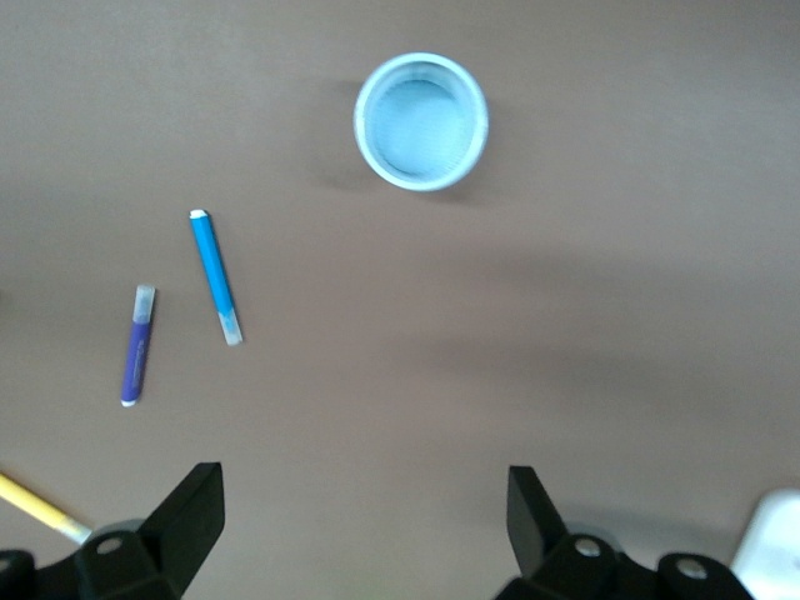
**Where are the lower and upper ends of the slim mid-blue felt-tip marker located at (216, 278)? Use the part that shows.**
(235, 344) and (197, 209)

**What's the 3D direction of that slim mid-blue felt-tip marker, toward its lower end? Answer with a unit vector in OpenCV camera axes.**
(0.16, 0.94, 0.31)

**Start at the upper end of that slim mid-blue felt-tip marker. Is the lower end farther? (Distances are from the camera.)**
Yep

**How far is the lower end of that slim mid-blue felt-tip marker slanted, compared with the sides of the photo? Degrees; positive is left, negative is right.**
-16

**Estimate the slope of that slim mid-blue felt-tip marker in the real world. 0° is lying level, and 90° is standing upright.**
2 degrees

